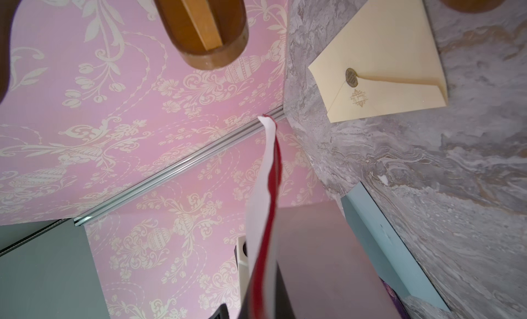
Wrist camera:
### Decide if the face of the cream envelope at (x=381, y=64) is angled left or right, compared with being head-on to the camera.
left

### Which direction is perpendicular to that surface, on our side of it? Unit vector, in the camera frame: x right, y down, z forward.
x=-0.90, y=0.43, z=-0.02

